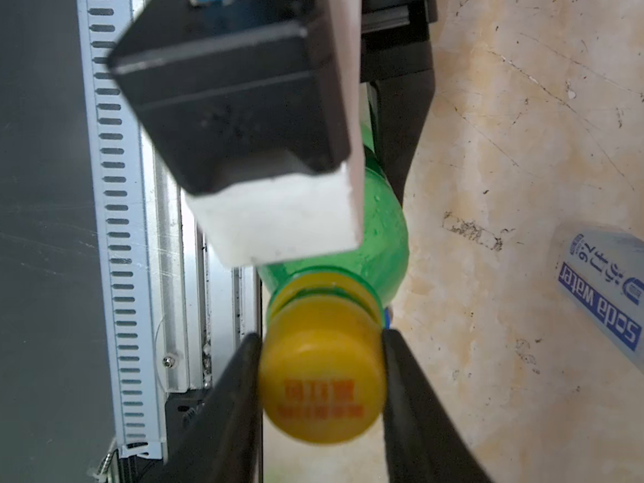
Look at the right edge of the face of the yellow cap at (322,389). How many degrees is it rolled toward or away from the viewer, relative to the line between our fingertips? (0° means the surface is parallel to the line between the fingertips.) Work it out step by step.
Normal (right, down, forward): [-0.03, 0.47, -0.88]
Line between the fingertips: [1.00, 0.01, -0.01]
Result: 1 deg toward.
